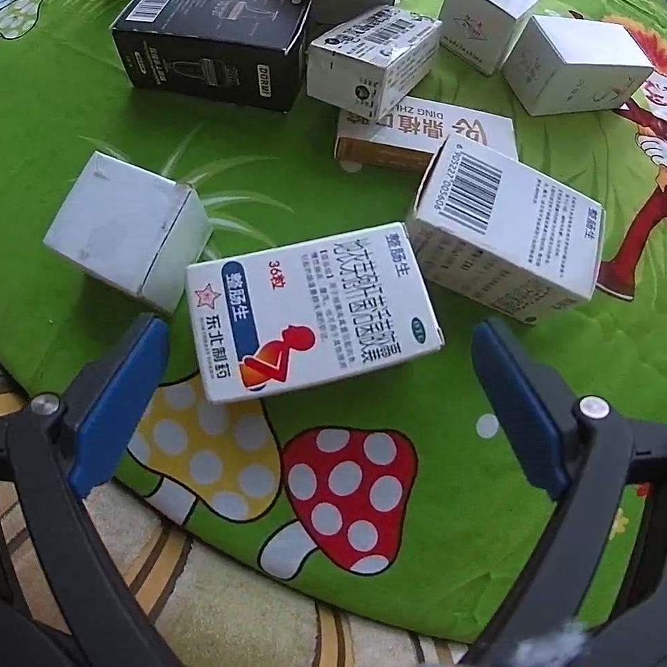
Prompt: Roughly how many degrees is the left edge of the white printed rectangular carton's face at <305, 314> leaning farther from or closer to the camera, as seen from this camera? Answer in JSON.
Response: {"direction": "closer", "degrees": 2}

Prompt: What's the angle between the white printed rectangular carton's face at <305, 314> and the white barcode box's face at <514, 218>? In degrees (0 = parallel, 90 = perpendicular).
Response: 1 deg

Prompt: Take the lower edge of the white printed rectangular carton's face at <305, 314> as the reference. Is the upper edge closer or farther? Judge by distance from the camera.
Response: farther

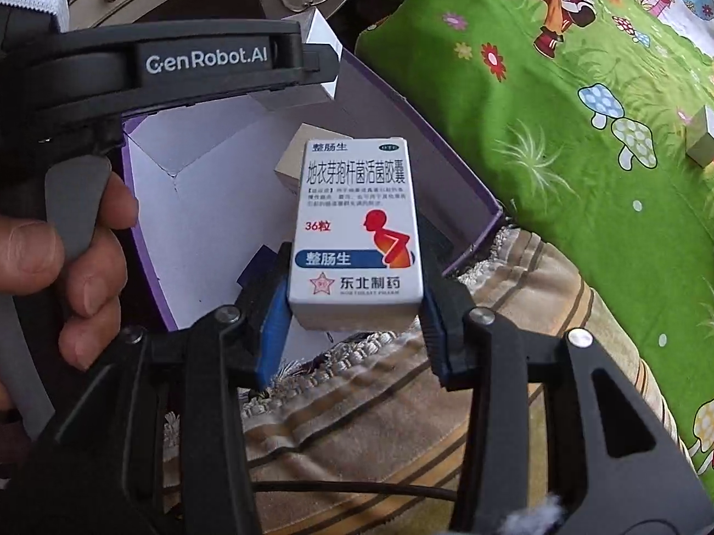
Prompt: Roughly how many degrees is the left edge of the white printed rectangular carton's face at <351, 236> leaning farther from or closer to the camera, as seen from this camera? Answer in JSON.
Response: {"direction": "farther", "degrees": 5}

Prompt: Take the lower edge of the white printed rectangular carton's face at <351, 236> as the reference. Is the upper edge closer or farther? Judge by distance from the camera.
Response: farther

